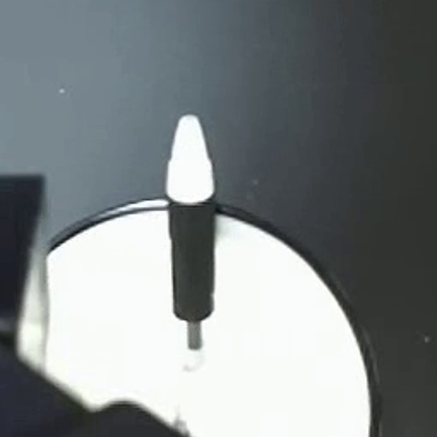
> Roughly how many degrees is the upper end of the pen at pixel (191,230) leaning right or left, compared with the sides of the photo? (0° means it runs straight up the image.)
1° left
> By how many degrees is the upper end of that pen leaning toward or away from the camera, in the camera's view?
24° toward the camera
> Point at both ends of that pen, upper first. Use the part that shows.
(190,115) and (193,348)
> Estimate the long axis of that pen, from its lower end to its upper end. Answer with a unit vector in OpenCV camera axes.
x=0.00, y=-0.92, z=-0.39
